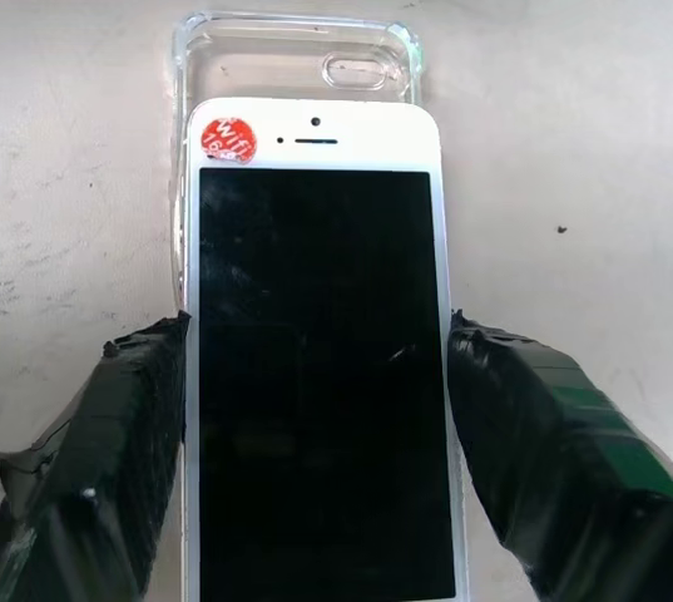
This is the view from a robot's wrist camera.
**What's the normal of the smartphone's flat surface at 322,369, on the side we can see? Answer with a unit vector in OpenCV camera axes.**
[0.22, -0.18, -0.96]

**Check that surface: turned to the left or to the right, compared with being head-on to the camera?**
to the right

